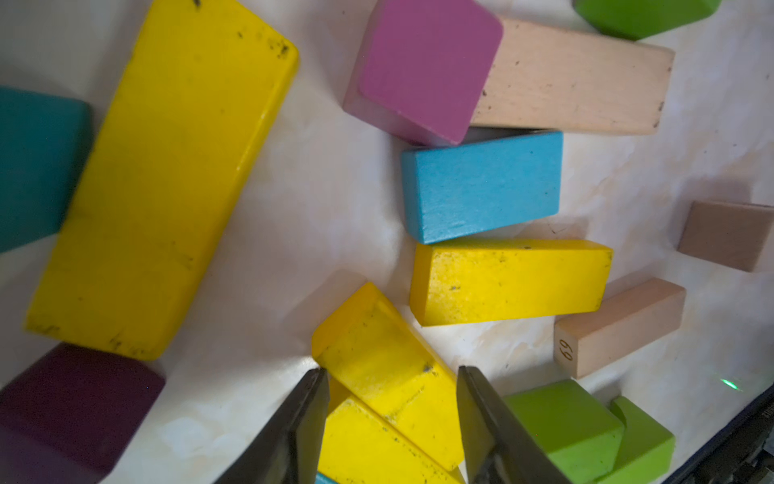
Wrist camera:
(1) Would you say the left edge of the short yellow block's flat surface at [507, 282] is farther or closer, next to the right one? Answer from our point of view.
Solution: Closer
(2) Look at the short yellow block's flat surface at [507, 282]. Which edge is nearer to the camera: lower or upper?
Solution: Upper
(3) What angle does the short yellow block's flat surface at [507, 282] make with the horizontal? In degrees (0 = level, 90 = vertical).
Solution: 1 deg
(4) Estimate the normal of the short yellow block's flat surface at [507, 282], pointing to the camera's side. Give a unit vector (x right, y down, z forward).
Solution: [0.27, 0.29, -0.92]
